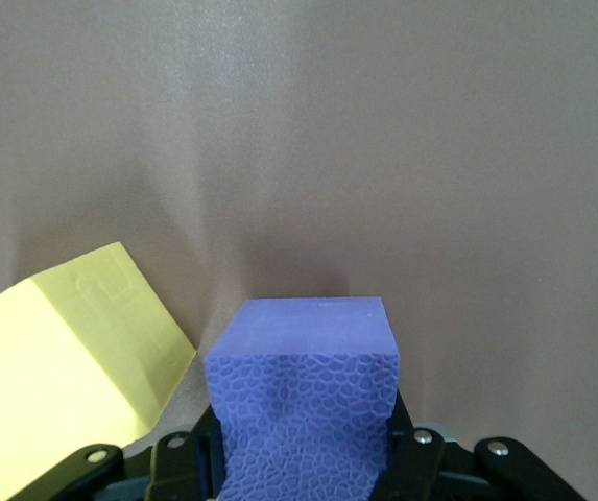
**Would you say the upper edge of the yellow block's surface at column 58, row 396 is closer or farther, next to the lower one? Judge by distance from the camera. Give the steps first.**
Normal (right, down, forward): [-0.01, 0.21, -0.98]
Result: closer

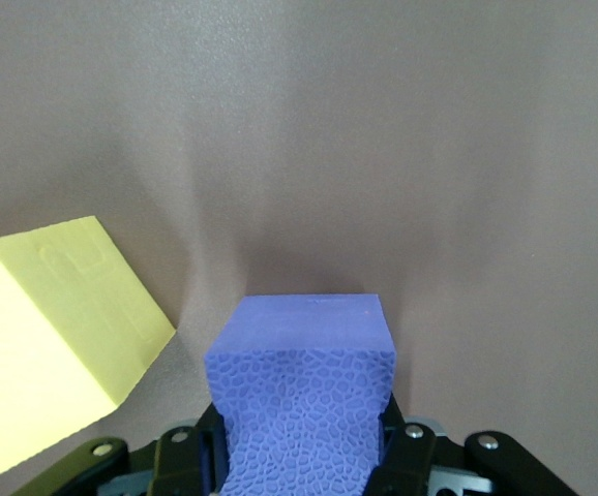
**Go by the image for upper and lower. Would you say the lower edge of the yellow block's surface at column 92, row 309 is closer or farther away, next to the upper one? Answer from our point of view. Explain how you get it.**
Normal (right, down, forward): [0.85, -0.51, -0.13]
Result: closer

